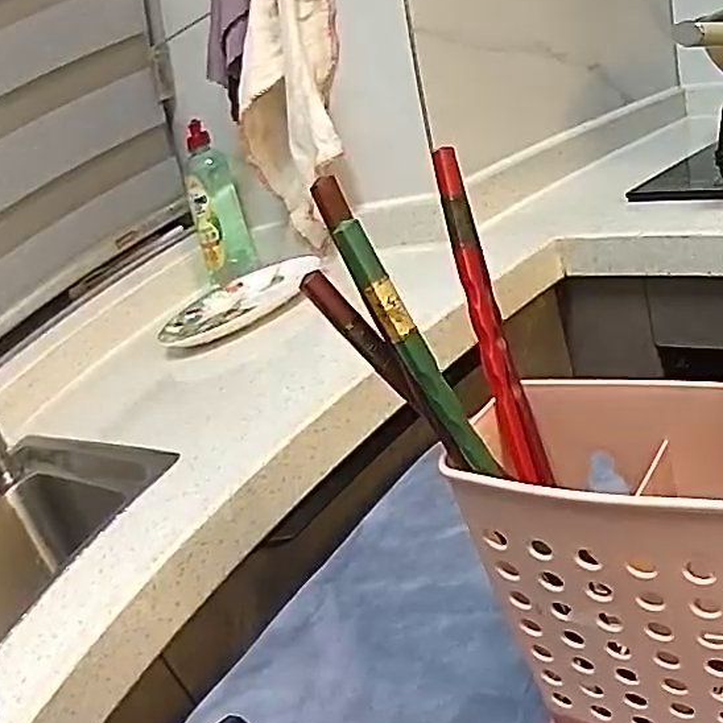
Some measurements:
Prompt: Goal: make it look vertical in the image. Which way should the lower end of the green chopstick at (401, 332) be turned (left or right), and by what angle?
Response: turn it 30° left

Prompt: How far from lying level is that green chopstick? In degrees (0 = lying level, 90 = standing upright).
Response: 73°

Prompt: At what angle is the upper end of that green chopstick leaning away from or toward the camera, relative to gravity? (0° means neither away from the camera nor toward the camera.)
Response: 11° away

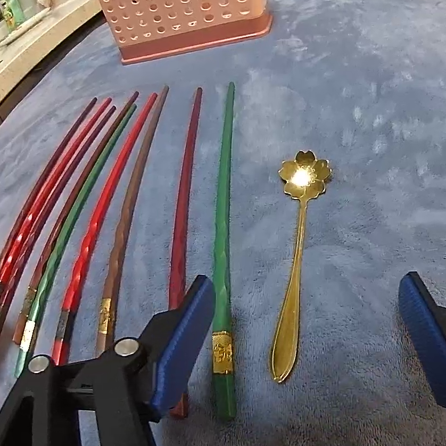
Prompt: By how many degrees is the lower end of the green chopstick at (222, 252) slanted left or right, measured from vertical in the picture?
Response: 1° left

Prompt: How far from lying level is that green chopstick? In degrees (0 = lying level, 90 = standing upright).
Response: 1°

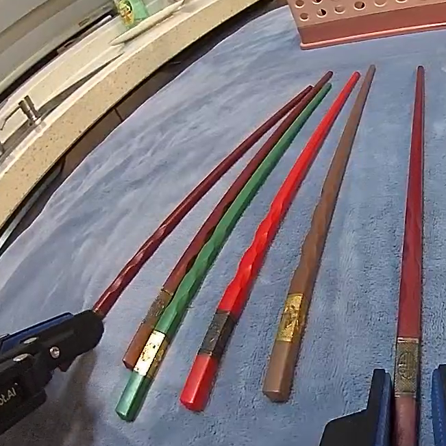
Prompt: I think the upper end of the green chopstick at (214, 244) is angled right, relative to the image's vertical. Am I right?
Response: yep

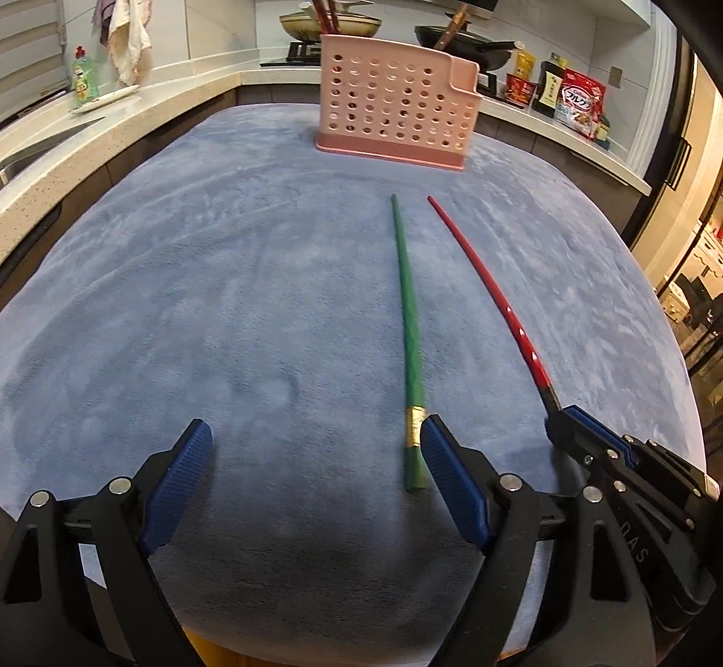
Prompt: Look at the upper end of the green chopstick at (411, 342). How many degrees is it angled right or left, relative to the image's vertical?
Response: 4° left

